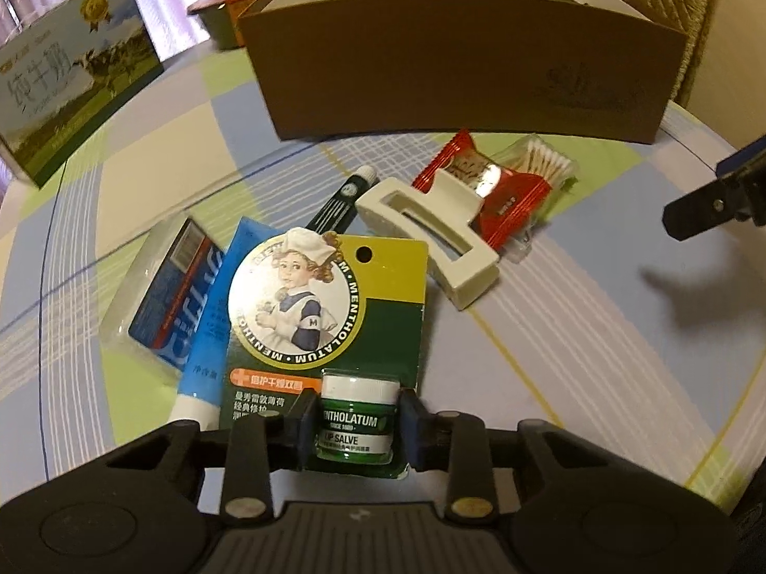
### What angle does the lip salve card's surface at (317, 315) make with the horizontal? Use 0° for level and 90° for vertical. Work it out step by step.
Normal (right, down, forward): (0.05, -0.24, -0.97)
Up: (-0.09, -0.53, -0.84)
Result: 20°

